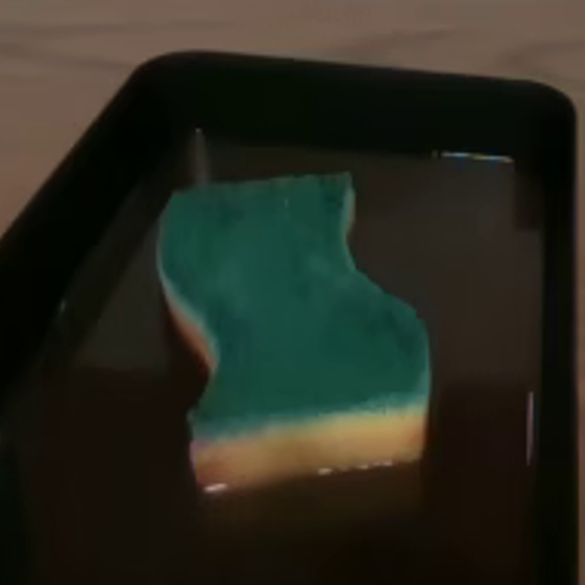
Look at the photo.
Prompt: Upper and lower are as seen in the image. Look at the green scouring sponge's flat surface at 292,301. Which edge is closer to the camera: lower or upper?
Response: Lower

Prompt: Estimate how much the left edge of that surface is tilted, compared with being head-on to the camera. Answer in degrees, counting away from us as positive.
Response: 5

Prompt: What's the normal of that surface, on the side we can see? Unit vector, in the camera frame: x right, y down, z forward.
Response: x=-0.06, y=-0.72, z=-0.69

